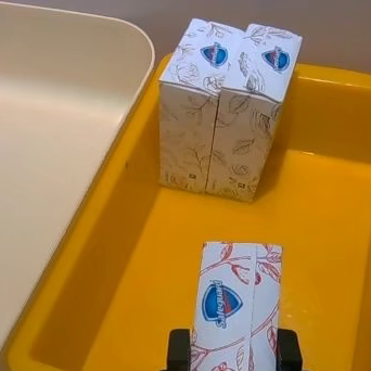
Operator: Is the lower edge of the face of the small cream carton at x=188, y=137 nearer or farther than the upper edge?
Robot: farther
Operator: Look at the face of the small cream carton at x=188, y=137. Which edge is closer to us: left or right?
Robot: the right edge
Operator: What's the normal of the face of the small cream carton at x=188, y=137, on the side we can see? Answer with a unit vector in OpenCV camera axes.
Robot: (-0.29, 0.77, -0.57)
